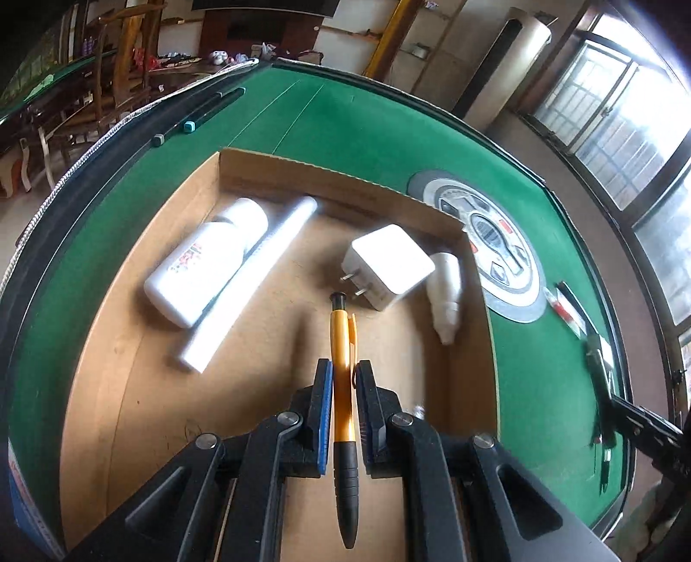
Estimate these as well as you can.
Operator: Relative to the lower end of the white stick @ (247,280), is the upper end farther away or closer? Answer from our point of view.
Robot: Farther away
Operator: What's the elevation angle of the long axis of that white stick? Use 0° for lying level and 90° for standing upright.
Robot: 1°
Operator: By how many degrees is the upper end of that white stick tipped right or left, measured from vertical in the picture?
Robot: Right by 36°
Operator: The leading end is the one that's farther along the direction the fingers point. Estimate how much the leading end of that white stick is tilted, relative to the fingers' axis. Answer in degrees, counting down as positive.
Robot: -37
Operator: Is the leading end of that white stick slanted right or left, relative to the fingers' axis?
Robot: Right
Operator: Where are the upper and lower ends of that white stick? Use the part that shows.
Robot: (313,198) and (188,367)
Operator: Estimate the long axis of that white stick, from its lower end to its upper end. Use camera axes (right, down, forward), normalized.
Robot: x=0.33, y=-0.70, z=0.63
